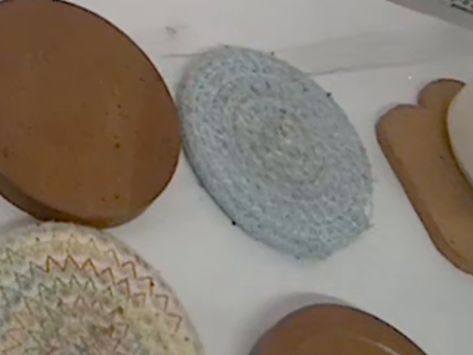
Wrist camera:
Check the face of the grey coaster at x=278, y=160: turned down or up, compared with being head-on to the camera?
up

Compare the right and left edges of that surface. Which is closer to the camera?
the left edge

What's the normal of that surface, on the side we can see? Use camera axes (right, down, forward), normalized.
(0.52, -0.51, -0.68)

